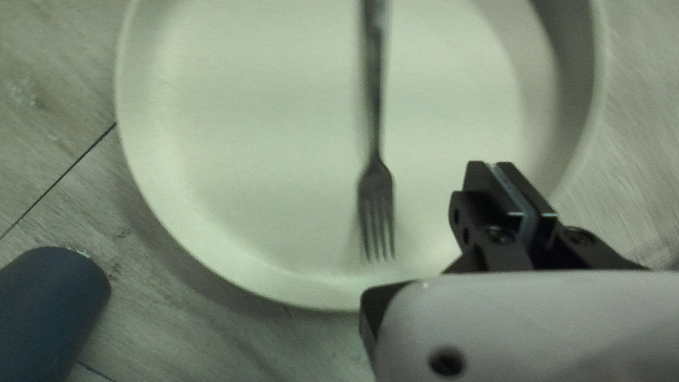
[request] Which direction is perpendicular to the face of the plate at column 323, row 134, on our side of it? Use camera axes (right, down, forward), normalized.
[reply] (0.06, 0.51, -0.86)
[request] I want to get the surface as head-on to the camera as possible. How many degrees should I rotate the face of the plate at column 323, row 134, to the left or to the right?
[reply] Turn it 1 deg to the left
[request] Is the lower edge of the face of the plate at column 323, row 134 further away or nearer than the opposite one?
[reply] Further away
